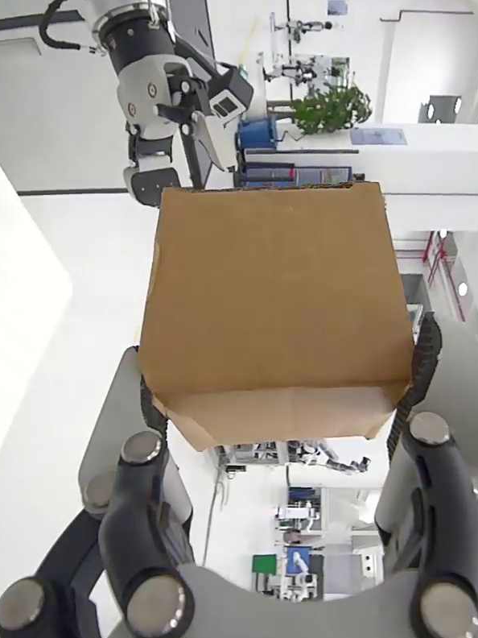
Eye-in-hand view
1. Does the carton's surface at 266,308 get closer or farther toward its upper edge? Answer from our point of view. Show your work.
Normal (right, down, forward): x=-0.15, y=-0.46, z=-0.87
Result: farther
